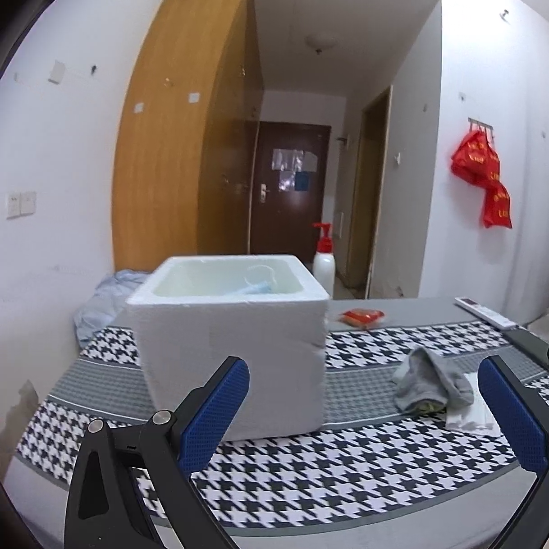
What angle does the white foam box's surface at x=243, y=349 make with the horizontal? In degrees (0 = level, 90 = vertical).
90°

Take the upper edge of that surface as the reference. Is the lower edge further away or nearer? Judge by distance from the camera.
further away

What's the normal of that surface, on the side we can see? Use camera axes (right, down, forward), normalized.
x=0.12, y=0.27, z=-0.95

